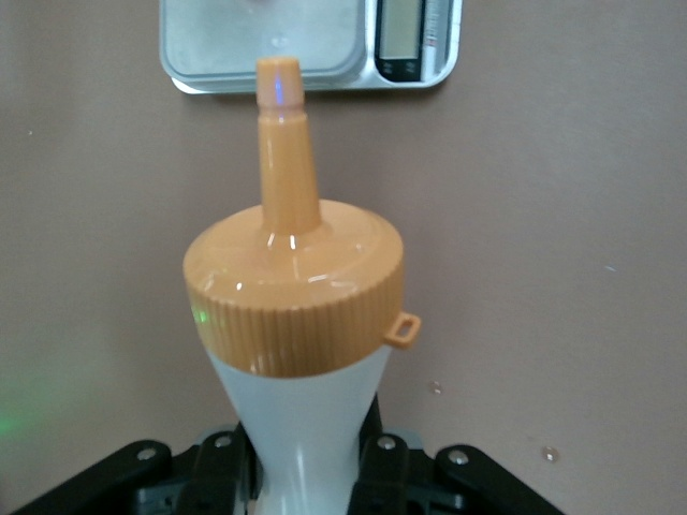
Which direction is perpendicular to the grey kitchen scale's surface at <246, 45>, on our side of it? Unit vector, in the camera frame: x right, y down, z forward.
[-0.27, 0.15, -0.95]
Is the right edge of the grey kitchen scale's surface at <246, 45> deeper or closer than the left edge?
Closer.
